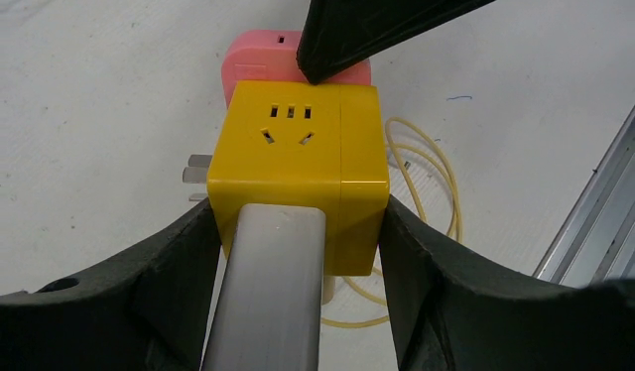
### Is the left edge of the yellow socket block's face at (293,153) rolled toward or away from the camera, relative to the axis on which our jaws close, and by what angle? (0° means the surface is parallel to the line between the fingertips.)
0 degrees.

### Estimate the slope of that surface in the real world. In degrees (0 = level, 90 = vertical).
33 degrees.

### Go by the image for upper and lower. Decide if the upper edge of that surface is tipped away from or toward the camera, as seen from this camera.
Away from the camera.

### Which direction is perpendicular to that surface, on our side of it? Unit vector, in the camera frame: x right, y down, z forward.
(0.01, -0.62, -0.78)

